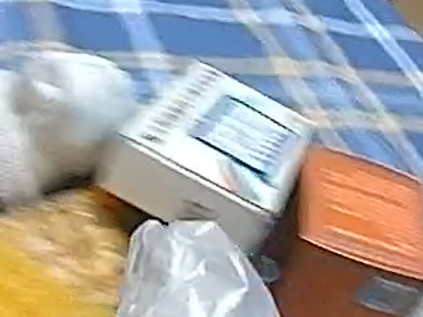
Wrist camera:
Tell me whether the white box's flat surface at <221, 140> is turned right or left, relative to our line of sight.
Right

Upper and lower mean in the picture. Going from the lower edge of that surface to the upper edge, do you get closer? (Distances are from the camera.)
Nope

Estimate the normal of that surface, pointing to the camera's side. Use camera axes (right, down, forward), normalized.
(0.39, -0.82, -0.42)

